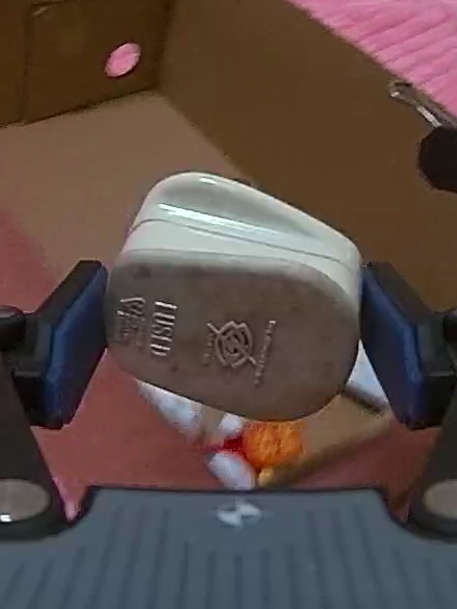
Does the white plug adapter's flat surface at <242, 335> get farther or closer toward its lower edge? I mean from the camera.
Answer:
farther
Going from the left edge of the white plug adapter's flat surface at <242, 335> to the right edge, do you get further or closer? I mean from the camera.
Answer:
closer
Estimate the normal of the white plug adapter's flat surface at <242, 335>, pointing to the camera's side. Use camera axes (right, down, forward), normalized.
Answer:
[-0.18, 0.50, -0.85]
